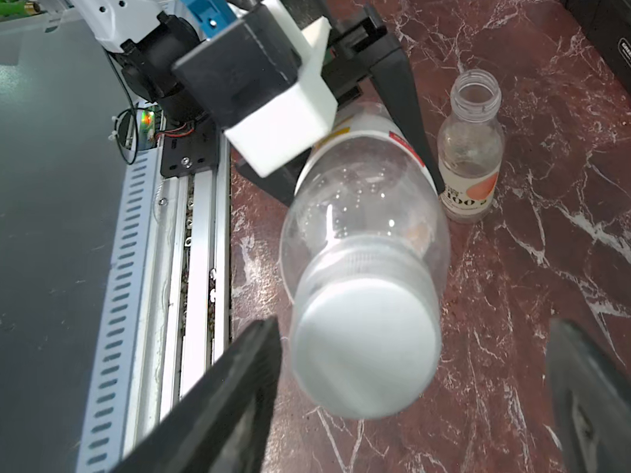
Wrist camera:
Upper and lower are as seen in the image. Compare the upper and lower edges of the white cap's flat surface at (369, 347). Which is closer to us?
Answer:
upper
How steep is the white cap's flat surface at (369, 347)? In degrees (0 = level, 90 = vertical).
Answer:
44 degrees
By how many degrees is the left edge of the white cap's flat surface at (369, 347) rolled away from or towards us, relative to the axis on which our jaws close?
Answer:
3 degrees towards
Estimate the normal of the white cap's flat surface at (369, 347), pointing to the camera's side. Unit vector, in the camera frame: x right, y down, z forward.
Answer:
[-0.16, 0.40, -0.90]
